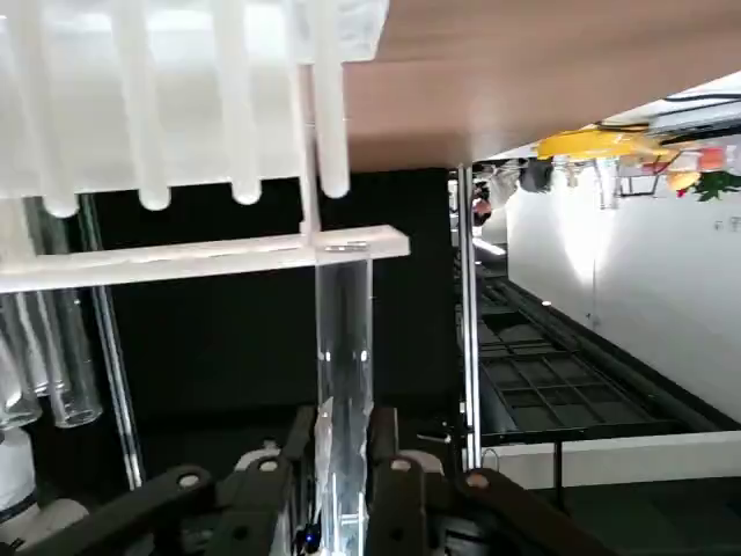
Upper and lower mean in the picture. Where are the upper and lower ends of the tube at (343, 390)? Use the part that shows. (345, 245) and (341, 555)
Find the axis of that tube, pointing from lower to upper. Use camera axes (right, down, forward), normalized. x=0.02, y=-1.00, z=-0.06
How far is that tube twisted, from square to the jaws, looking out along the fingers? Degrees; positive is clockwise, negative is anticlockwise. 1
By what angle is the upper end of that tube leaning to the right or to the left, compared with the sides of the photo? Right by 1 deg
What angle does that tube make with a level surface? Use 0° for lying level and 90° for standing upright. 81 deg
